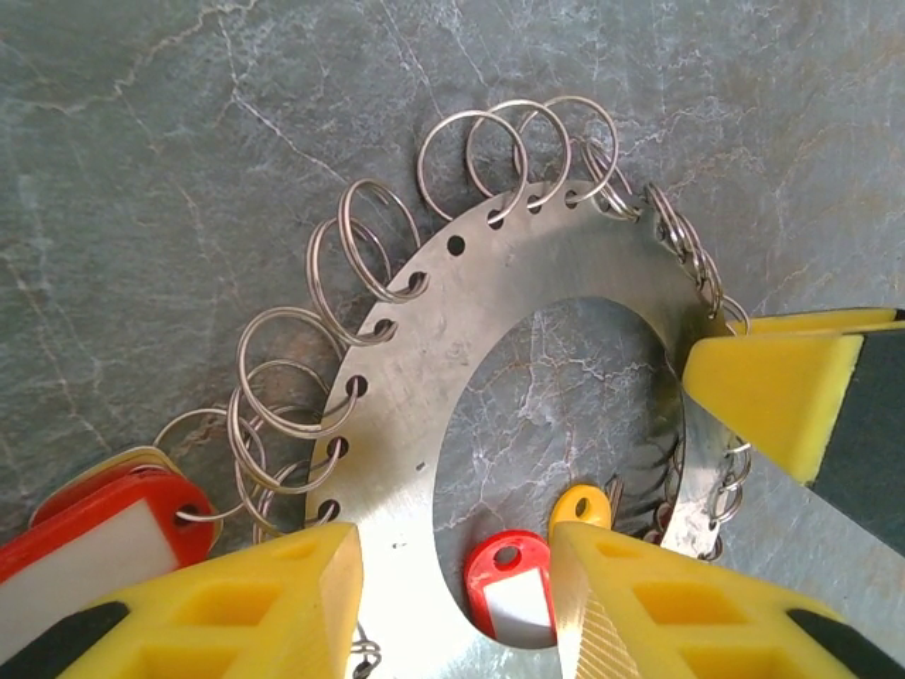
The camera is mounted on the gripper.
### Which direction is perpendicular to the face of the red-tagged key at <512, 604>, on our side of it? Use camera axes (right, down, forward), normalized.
(0.57, 0.13, -0.81)

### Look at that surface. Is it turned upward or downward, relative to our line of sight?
downward

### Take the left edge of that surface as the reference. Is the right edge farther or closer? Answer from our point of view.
farther

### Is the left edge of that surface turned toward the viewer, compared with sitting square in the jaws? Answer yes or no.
yes

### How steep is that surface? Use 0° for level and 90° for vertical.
5 degrees

